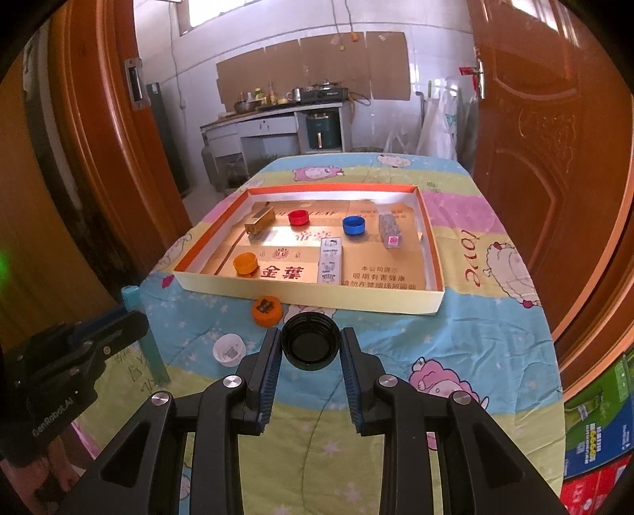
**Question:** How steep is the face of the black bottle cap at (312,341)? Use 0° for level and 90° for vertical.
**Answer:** 33 degrees

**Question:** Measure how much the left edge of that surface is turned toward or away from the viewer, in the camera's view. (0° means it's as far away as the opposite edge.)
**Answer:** 6 degrees away

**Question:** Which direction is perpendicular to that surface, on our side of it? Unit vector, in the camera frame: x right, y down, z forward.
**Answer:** [-0.08, -0.30, -0.95]

